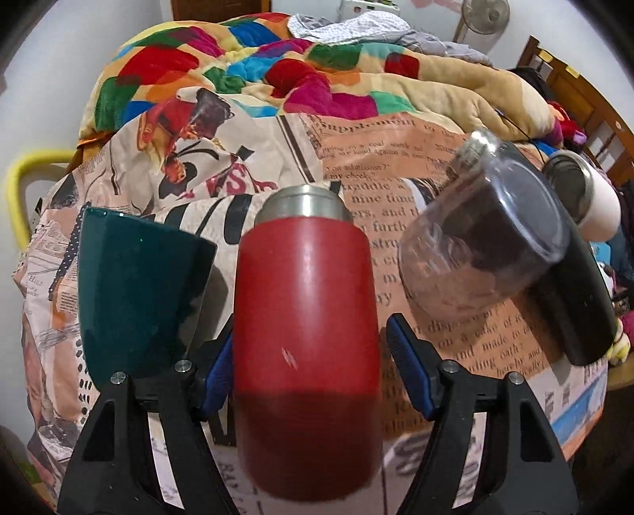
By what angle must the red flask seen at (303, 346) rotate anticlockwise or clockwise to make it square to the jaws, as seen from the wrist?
Turn it 4° clockwise
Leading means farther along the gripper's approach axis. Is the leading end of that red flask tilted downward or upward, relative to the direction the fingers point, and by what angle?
52° upward
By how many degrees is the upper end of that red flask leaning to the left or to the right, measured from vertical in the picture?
3° to the left
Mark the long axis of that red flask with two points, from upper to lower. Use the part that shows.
(297, 185) and (314, 501)
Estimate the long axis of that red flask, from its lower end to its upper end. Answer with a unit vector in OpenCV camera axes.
[-0.06, -0.92, 0.38]
